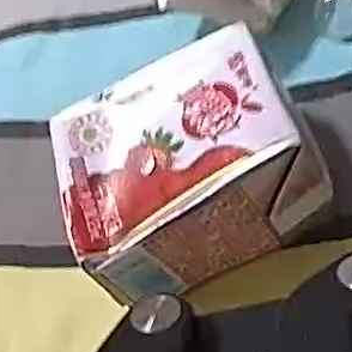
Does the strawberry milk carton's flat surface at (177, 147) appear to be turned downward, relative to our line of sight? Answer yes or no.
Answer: No
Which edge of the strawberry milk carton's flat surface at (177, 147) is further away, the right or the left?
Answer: Left
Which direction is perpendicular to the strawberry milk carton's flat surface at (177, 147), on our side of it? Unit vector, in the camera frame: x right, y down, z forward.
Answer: (-0.50, -0.50, -0.71)
